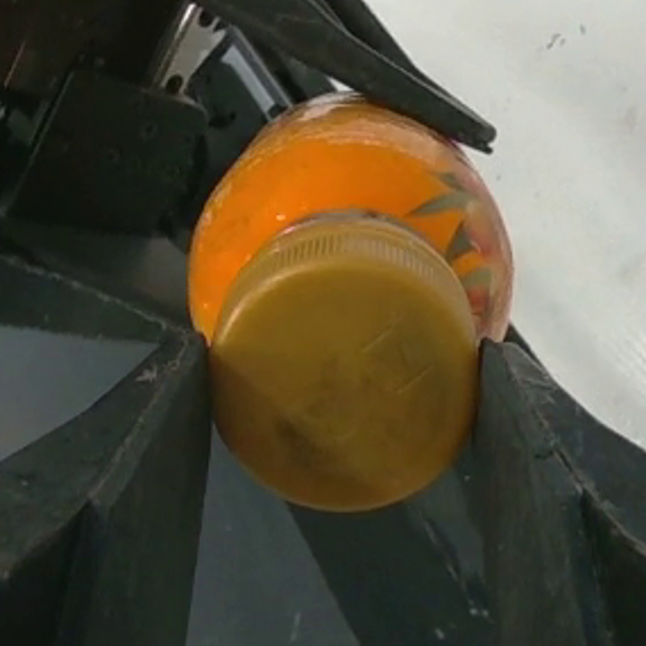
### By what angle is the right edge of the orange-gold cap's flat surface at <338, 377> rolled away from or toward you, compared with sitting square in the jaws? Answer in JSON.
{"direction": "away", "degrees": 1}

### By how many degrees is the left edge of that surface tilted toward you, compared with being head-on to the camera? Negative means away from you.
0

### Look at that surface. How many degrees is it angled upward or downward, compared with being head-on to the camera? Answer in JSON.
{"direction": "down", "degrees": 23}

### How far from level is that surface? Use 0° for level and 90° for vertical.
49°

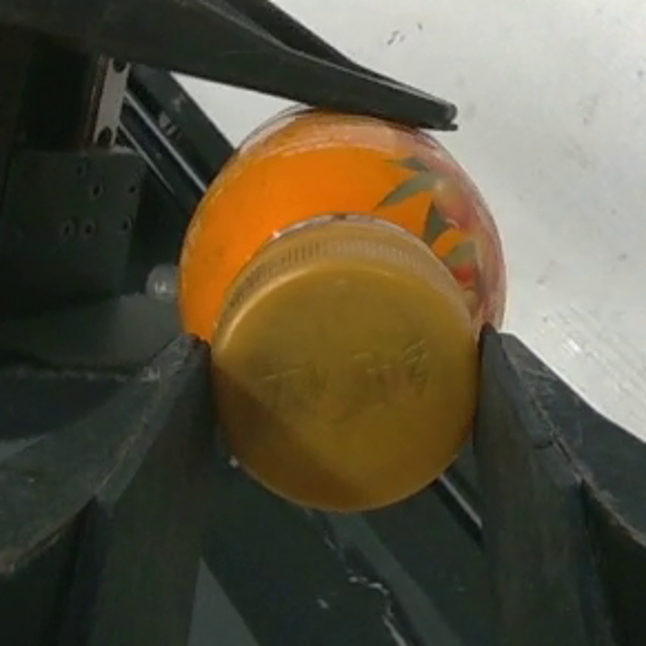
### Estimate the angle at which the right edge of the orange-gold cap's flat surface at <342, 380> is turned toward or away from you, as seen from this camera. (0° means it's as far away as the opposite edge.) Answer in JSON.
{"direction": "none", "degrees": 0}

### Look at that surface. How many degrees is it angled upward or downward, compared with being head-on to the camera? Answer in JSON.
{"direction": "down", "degrees": 17}

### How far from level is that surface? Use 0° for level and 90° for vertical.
35°

